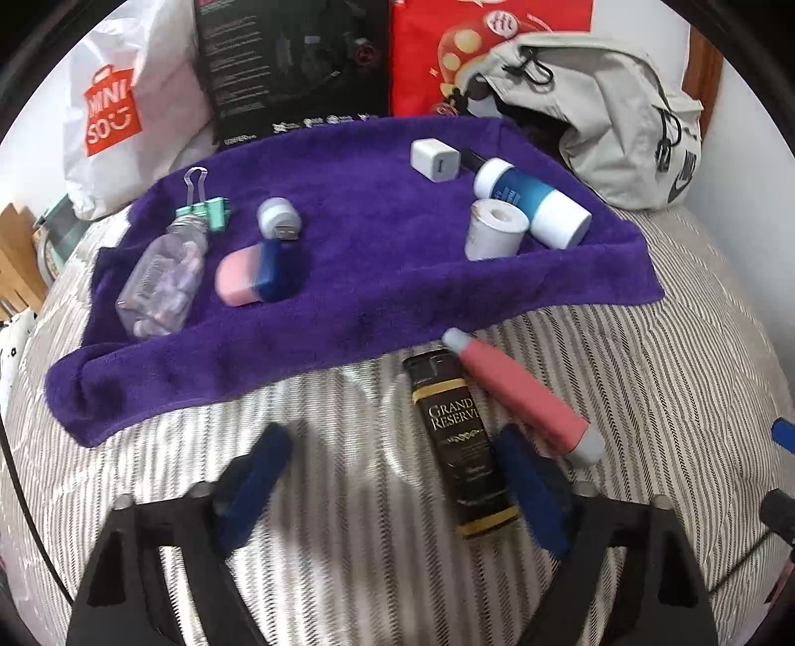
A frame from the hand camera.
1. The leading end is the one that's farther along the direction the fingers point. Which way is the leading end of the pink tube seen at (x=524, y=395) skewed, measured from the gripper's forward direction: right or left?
Left.
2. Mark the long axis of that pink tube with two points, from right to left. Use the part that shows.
(x=598, y=460) and (x=446, y=331)
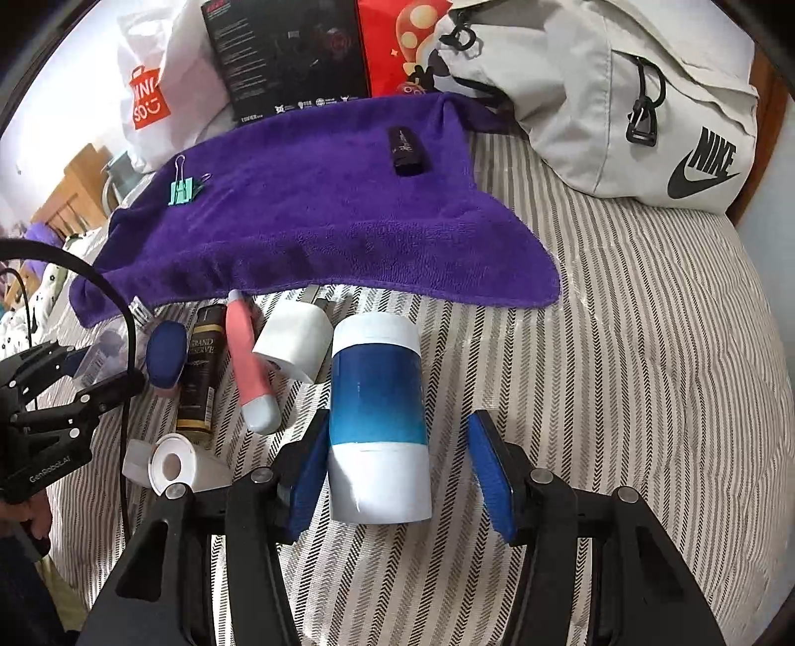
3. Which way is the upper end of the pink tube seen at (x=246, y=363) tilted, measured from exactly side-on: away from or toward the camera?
Away.
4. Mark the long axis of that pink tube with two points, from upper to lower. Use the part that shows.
(x=231, y=290) and (x=267, y=433)
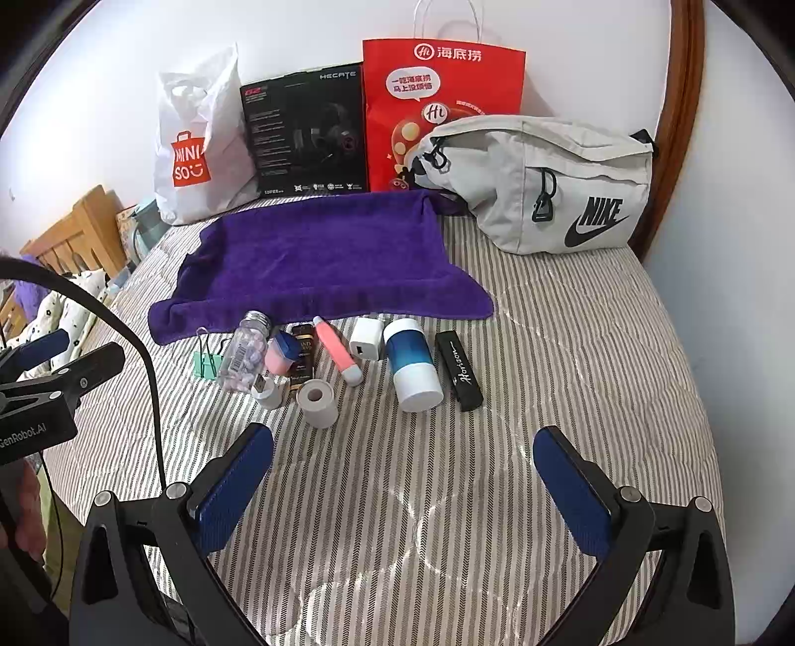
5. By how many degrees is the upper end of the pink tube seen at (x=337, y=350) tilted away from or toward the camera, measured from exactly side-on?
Away by 38°.
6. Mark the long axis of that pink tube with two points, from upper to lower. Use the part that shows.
(x=315, y=316) and (x=358, y=384)
